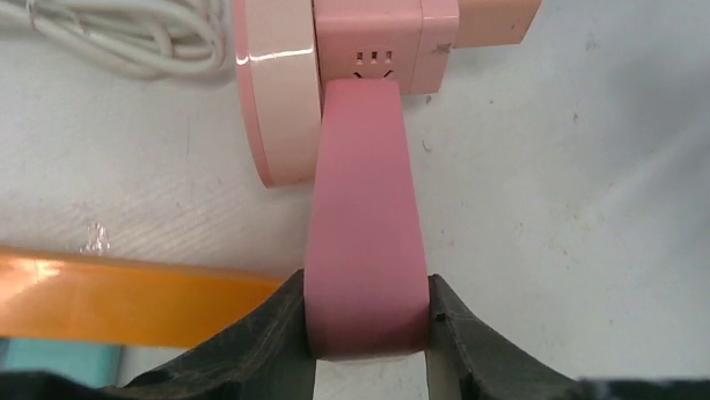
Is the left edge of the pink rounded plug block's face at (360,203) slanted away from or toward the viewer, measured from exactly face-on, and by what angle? 1° toward
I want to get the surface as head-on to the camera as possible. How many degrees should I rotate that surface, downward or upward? turn it 47° down
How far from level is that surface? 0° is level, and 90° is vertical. 44°
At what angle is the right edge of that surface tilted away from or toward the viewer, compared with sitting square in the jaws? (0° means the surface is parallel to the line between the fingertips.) 3° away
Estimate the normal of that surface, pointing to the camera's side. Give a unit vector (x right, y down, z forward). x=0.01, y=-0.73, z=-0.68
